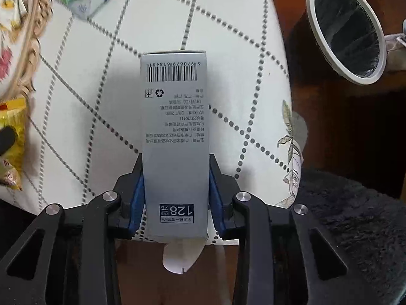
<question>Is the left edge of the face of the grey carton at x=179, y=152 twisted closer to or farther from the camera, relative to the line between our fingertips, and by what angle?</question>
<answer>Farther from the camera by 4 deg</answer>
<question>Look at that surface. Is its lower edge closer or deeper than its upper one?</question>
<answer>Deeper</answer>
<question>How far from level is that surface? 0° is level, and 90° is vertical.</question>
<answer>6 deg</answer>
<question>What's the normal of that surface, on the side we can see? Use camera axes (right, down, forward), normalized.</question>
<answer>x=0.06, y=0.24, z=-0.97</answer>
